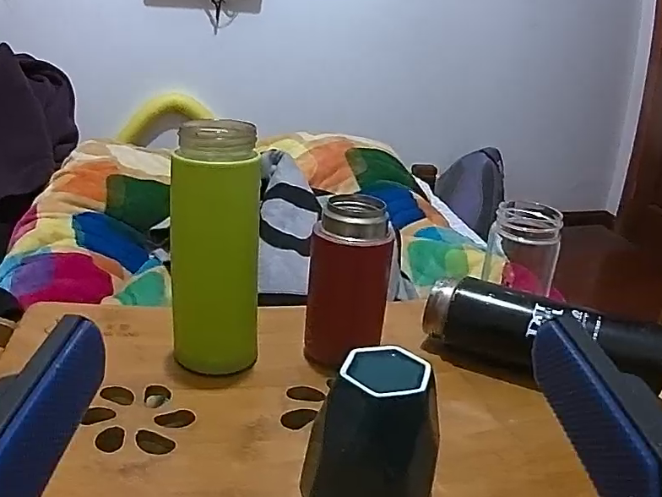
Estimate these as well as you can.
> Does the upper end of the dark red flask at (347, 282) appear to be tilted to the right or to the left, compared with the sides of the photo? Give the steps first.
Ends: upper (360, 194); lower (332, 370)
Result: Right
